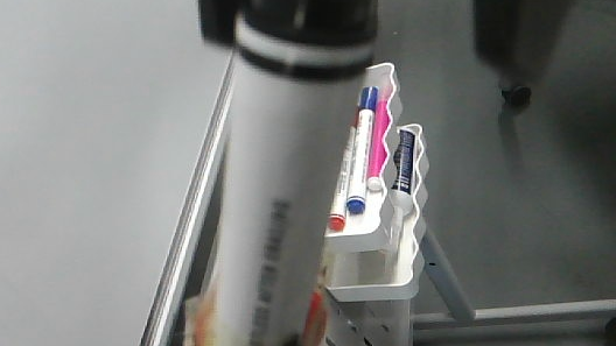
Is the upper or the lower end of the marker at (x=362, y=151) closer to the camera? The lower end
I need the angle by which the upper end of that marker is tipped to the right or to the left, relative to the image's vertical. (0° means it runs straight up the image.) To the right by 7°
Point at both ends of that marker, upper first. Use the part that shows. (x=370, y=86) and (x=354, y=213)
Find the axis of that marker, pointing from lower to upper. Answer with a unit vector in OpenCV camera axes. x=0.13, y=-0.77, z=0.62
